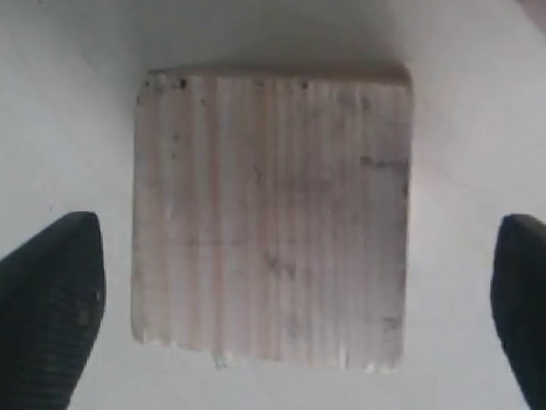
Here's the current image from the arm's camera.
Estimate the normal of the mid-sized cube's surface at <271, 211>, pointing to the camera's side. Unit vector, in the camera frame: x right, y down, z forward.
[-0.21, 0.25, -0.95]
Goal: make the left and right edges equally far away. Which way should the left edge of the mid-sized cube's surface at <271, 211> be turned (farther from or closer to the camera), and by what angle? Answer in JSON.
{"turn": "closer", "degrees": 13}
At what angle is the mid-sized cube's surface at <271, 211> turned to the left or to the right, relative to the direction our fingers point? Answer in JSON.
{"direction": "left", "degrees": 12}
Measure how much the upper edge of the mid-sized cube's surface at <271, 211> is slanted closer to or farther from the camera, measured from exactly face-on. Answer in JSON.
{"direction": "closer", "degrees": 15}
